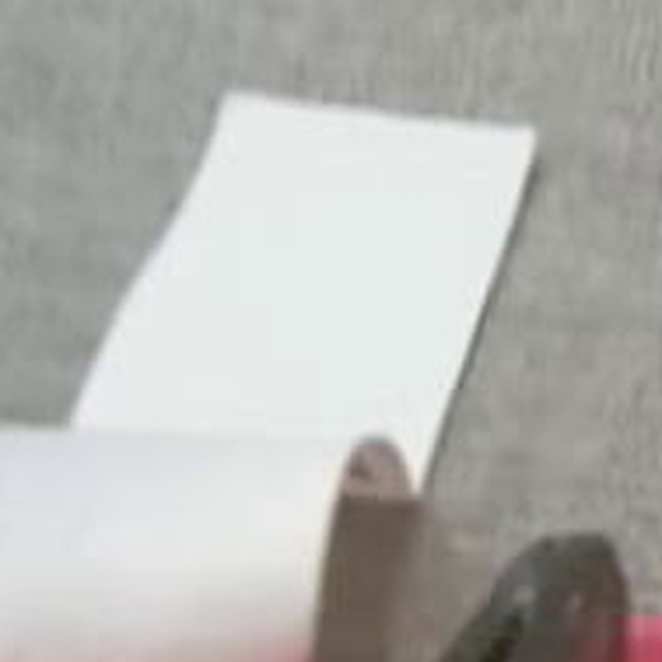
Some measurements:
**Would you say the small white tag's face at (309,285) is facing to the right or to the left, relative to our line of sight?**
Left.

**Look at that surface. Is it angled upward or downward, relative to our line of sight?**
Up.

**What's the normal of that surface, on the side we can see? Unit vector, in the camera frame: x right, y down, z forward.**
x=-0.24, y=-0.60, z=-0.76

